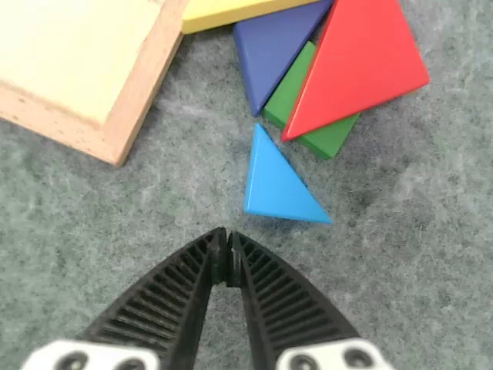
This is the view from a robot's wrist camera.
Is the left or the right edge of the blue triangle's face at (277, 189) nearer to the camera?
The left edge.
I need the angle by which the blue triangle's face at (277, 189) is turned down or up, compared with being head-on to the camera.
Down by 3 degrees.
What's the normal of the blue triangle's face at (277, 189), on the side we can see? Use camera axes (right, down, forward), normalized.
(0.08, 0.04, -1.00)
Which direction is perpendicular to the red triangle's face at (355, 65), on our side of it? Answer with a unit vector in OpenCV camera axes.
(0.21, -0.08, -0.98)
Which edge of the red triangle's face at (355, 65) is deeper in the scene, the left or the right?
The right edge.
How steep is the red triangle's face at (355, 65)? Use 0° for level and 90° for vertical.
1 degree.
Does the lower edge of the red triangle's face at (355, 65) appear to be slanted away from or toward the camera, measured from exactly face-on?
Toward the camera.
